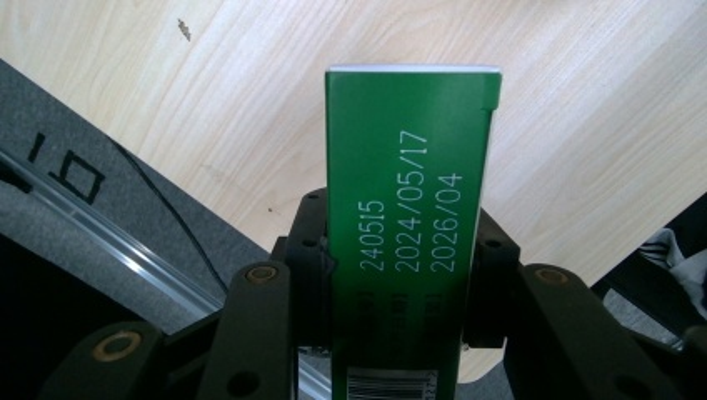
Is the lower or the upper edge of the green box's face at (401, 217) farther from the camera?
Lower
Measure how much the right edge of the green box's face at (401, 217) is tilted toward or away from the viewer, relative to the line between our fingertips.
2° toward
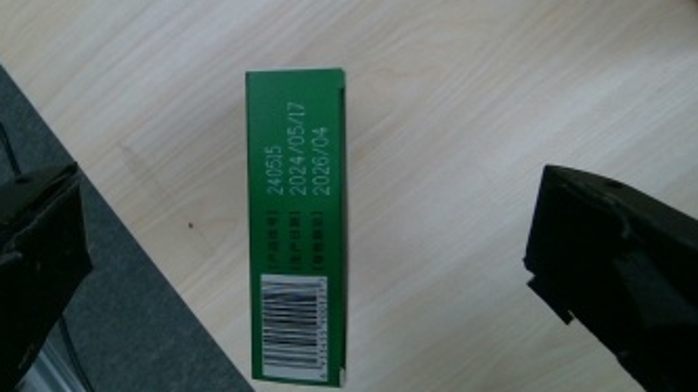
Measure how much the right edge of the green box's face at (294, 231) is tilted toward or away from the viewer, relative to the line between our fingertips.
9° toward
